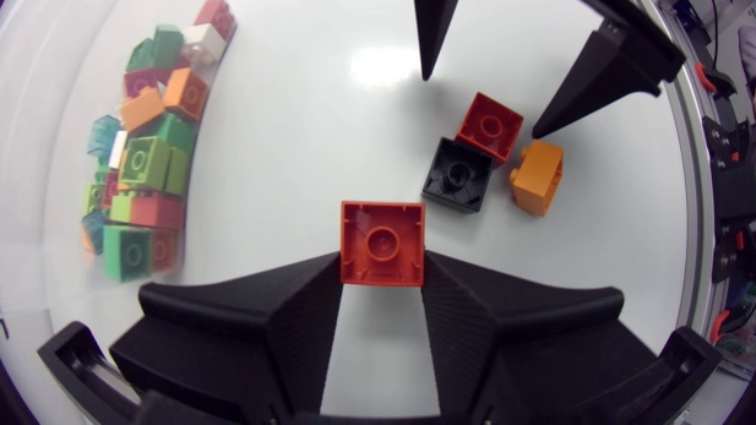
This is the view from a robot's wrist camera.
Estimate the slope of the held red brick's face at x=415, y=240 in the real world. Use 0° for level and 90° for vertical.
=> 1°.
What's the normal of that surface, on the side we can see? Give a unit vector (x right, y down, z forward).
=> x=-0.08, y=-0.10, z=-0.99
